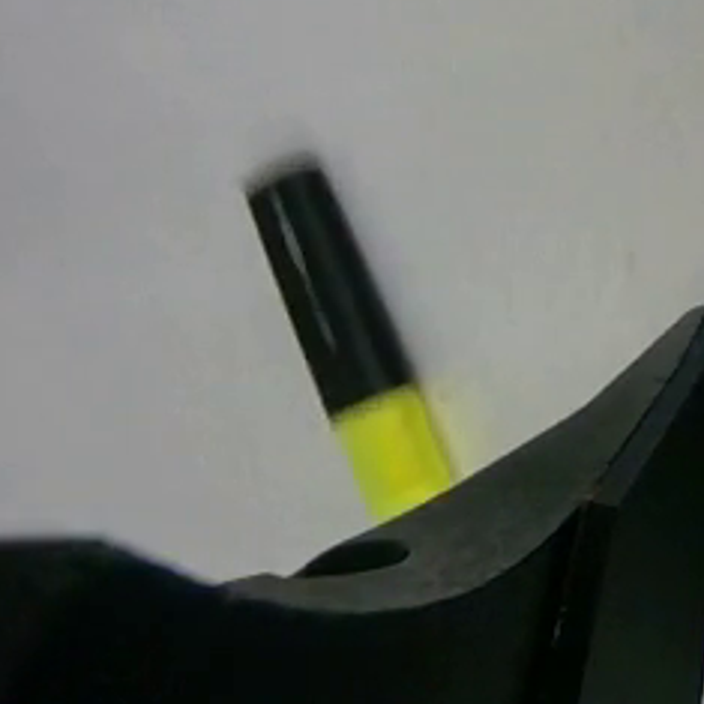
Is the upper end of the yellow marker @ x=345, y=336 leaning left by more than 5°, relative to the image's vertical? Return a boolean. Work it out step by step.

Ends: upper x=274, y=166; lower x=417, y=505
Result: True

